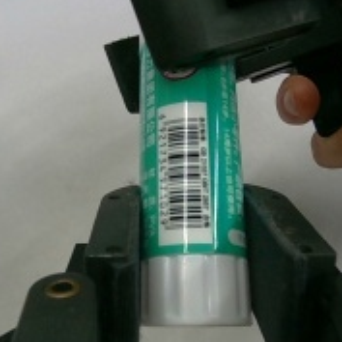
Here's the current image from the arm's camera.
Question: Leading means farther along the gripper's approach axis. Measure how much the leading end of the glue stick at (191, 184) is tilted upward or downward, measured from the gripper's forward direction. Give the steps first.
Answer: Ends: upper (185, 44); lower (197, 324)
Axis, lower to upper (right, down, forward): x=-0.03, y=-0.95, z=0.31
Fingers: x=-0.03, y=-0.25, z=0.97
Result: 57° up

